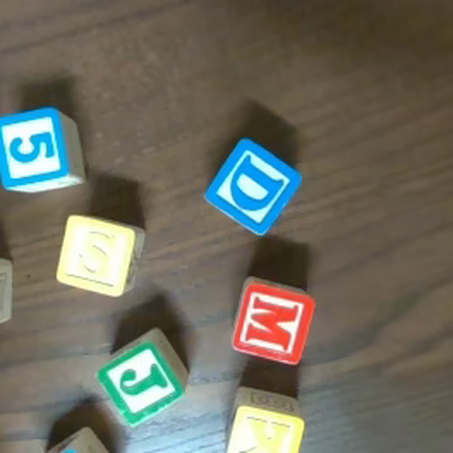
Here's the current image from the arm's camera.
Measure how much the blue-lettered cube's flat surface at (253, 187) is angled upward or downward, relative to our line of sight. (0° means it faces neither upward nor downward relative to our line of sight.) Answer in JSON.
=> {"direction": "up", "degrees": 4}
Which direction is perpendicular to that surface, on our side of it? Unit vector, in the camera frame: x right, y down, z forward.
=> x=-0.02, y=-0.01, z=-1.00
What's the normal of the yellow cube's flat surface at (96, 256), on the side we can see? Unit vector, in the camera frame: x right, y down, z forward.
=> x=-0.02, y=0.01, z=-1.00
